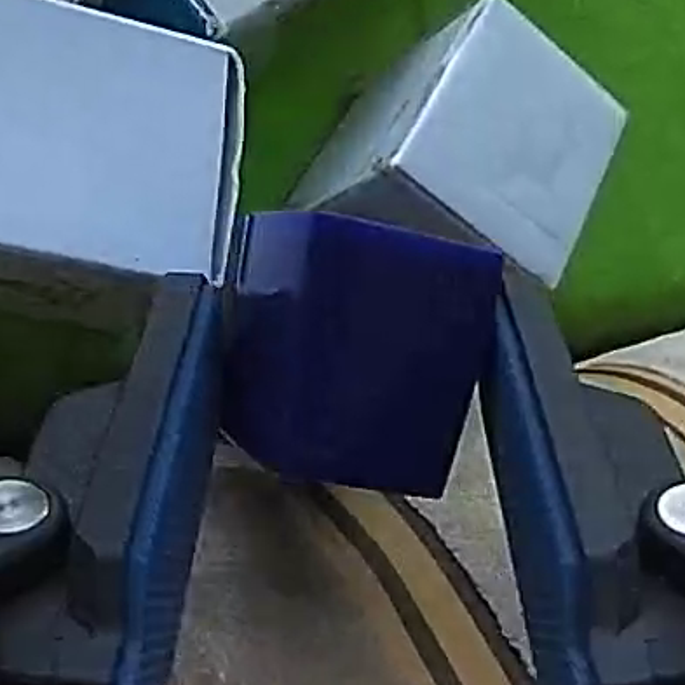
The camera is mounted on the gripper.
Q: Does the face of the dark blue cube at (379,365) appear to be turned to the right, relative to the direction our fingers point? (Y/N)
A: Y
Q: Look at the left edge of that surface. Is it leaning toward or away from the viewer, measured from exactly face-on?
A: Toward.
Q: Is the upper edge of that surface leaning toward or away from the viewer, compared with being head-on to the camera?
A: Toward.
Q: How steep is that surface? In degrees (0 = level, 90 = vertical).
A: 29°.
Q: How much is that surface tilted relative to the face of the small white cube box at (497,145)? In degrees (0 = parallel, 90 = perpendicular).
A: 29°.
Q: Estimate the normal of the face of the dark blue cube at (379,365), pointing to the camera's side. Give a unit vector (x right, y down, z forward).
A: (0.21, 0.27, -0.94)
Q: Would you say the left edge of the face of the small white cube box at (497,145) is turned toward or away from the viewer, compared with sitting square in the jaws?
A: Toward.
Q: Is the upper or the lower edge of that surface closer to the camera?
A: Lower.
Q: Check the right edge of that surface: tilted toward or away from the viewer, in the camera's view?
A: Away.
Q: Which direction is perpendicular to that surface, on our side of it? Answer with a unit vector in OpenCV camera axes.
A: (0.46, -0.15, -0.87)
